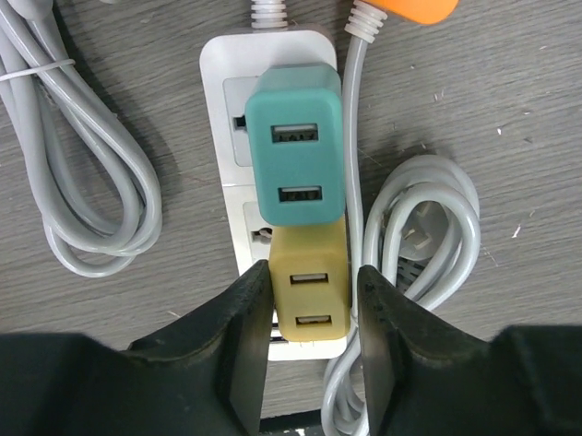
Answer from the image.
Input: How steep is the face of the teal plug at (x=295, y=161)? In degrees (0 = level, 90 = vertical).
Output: 2 degrees
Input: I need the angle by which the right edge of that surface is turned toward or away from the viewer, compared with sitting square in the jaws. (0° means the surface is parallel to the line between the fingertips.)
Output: 0 degrees
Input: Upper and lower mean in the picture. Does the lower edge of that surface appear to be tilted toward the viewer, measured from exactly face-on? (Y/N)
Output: N
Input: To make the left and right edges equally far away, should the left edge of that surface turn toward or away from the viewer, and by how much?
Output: turn it toward the viewer by 3 degrees
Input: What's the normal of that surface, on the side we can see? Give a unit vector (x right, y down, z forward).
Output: x=-0.06, y=0.45, z=-0.89
